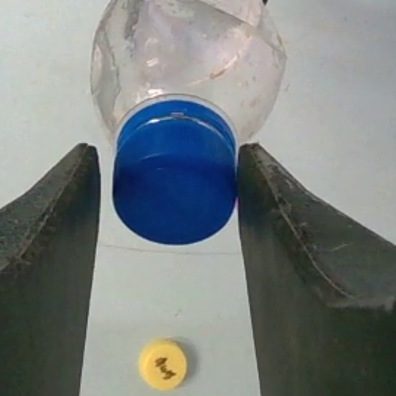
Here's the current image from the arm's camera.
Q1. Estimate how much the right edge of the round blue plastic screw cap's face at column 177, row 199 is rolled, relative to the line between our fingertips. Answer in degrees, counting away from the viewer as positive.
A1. 3

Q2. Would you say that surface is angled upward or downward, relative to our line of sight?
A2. down

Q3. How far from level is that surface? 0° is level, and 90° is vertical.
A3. 32°

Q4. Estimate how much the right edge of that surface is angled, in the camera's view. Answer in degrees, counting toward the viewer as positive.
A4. -4

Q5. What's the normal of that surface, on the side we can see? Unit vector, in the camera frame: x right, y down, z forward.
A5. x=0.09, y=0.54, z=-0.84

